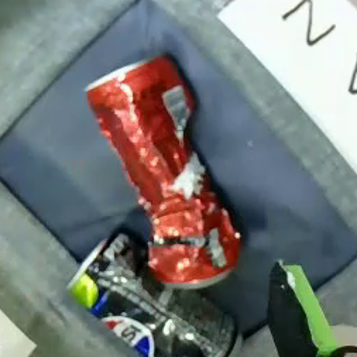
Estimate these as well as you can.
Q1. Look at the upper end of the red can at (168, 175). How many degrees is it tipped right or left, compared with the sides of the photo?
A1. left by 20°

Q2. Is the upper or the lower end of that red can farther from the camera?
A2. lower

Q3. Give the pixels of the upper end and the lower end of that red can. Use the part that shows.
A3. (128, 66) and (207, 284)

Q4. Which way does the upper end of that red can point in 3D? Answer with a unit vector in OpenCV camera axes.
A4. (-0.33, -0.92, -0.23)

